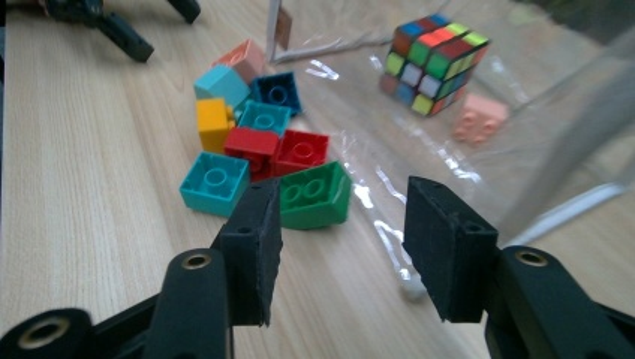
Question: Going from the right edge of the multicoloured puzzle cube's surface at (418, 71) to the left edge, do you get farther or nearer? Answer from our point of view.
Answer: Farther.

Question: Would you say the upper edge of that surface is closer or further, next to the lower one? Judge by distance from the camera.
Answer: Closer.

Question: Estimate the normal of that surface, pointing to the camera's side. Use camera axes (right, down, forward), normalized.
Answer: x=-0.73, y=0.47, z=-0.50

